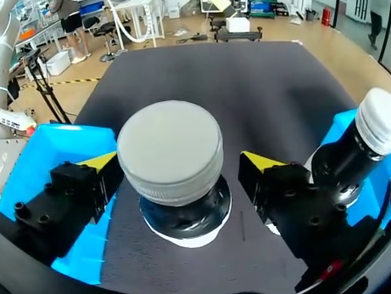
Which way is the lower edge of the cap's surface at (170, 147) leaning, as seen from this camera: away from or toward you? toward
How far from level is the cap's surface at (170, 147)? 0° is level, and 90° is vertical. 11 degrees
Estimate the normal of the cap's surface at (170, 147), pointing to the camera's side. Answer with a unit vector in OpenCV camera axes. (0.00, -0.41, -0.91)
